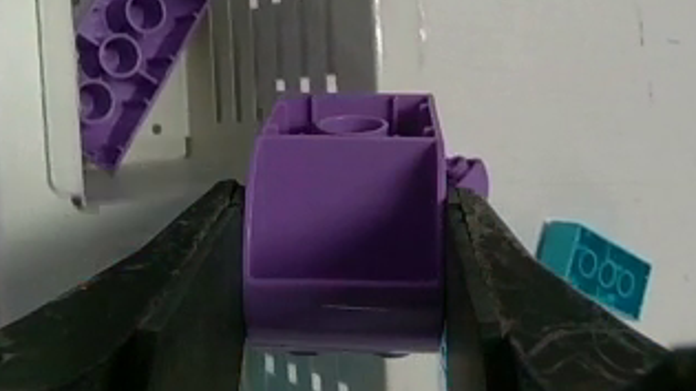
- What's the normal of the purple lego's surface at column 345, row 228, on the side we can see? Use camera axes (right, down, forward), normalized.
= x=-0.02, y=-0.11, z=-0.99
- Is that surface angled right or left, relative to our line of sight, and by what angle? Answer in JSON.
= {"direction": "left", "degrees": 1}
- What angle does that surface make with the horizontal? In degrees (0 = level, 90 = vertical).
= 37 degrees.
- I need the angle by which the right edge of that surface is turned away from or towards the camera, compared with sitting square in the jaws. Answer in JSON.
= {"direction": "away", "degrees": 2}
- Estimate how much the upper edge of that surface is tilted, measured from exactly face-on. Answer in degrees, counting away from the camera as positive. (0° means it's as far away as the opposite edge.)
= 4
